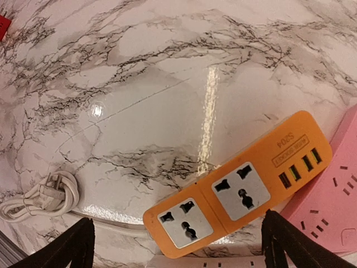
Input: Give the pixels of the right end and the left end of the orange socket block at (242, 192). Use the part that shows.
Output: (322, 129) and (153, 241)
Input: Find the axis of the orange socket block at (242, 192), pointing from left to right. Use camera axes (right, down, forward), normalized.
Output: (0.81, -0.57, -0.14)
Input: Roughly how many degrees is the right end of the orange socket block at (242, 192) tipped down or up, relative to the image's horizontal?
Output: Up by 33°
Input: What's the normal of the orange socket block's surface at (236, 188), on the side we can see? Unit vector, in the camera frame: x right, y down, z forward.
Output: (-0.24, -0.09, -0.97)
